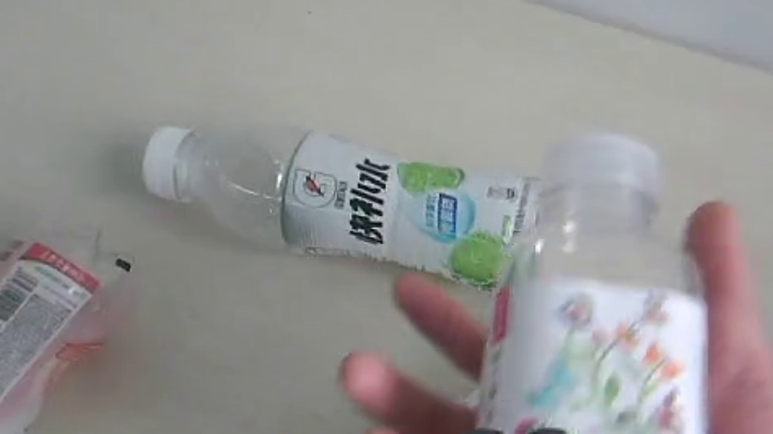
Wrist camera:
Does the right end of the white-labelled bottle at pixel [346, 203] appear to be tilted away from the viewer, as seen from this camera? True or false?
False.

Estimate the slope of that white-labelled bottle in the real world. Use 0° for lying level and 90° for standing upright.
5 deg.

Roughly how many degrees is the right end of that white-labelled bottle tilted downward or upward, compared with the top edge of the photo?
Down by 11 deg.

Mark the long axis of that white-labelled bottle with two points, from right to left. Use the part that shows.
[528, 239] and [143, 162]

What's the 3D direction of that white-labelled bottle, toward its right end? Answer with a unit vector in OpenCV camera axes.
(0.94, 0.19, -0.28)

